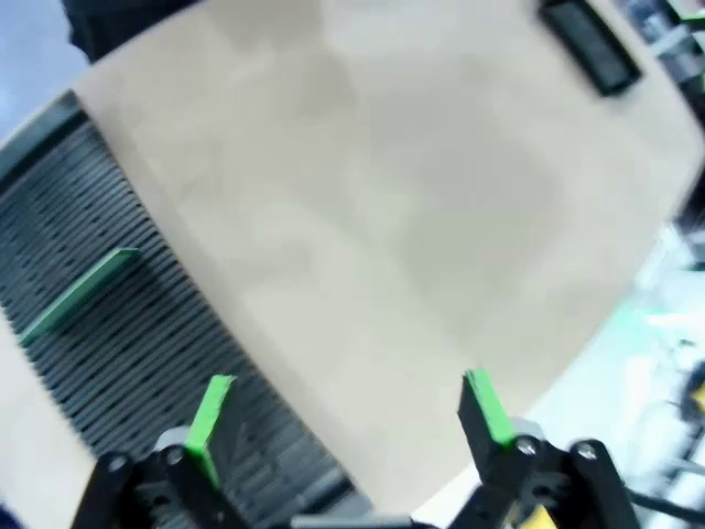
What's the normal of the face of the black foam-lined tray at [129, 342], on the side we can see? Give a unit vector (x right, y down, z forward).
(0.19, -0.13, -0.97)
